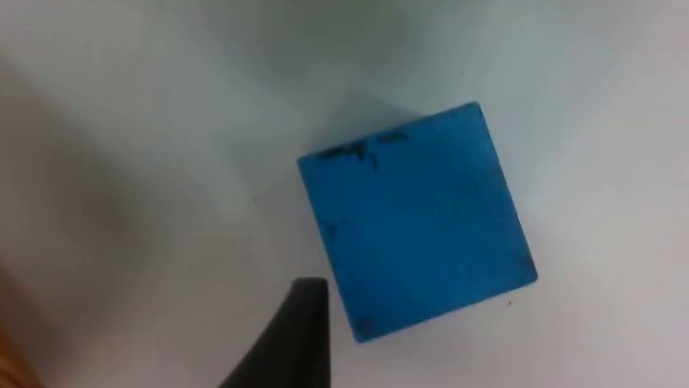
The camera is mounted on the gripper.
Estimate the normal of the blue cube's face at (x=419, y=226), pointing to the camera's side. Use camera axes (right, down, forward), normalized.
x=0.05, y=0.01, z=-1.00
